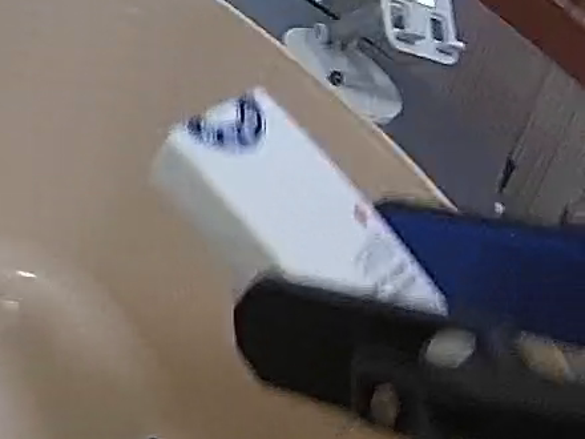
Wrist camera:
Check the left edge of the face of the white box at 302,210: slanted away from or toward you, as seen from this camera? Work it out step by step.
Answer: Normal (right, down, forward): (0.28, -0.63, -0.72)
Result: toward me
